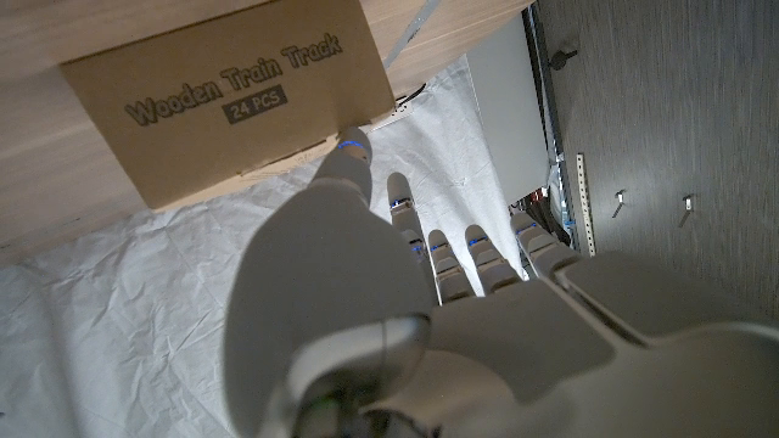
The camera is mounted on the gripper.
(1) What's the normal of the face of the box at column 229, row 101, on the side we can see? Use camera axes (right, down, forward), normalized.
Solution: [0.29, 0.14, -0.95]
